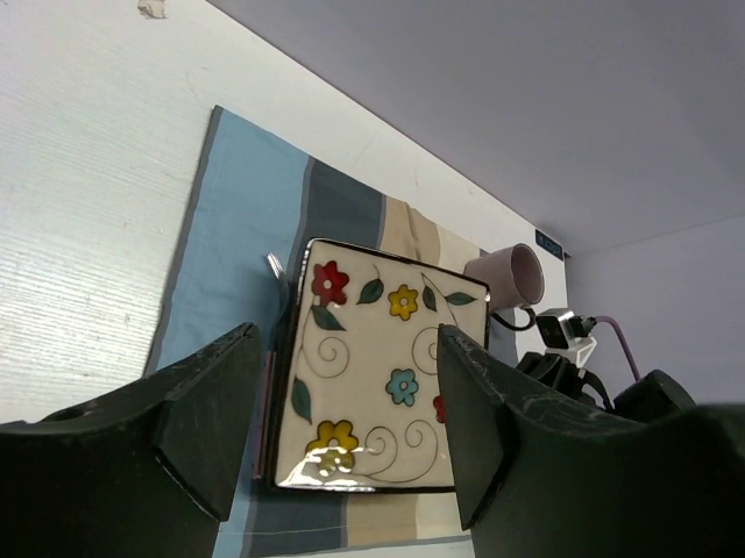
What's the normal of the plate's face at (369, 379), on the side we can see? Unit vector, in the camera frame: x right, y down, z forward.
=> (0.53, -0.10, -0.84)
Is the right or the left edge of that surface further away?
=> the right edge
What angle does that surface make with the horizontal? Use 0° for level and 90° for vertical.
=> 12 deg
